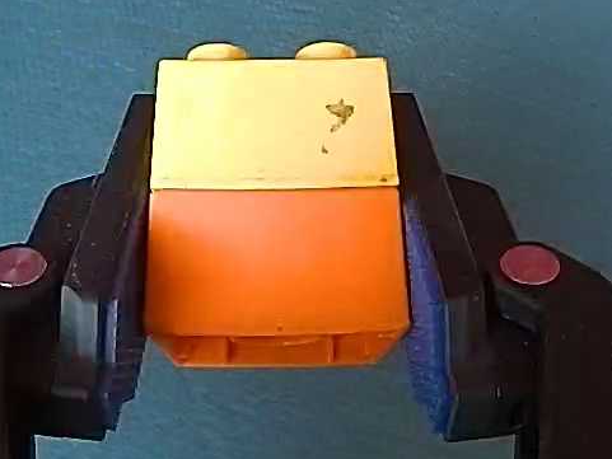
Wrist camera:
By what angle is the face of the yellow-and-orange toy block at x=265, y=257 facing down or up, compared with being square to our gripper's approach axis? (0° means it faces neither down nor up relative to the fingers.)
Up by 40 deg

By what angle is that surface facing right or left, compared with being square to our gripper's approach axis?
Left by 1 deg

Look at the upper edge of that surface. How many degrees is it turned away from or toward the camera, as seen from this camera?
0 deg

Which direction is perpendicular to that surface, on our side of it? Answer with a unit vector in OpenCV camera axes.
x=0.04, y=-0.04, z=-1.00

